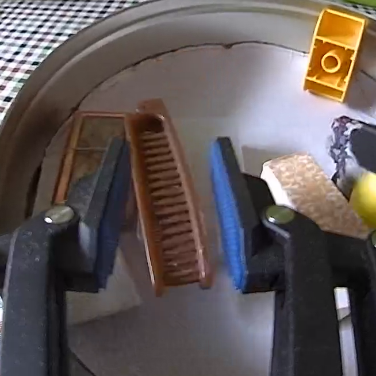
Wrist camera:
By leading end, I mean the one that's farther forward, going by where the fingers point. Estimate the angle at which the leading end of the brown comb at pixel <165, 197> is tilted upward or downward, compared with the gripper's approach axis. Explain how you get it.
Ends: upper <145, 101>; lower <186, 292>
Axis, lower to upper (right, down, forward): (-0.22, -0.82, 0.52)
Fingers: (-0.06, -0.59, 0.80)
Result: 21 deg upward.
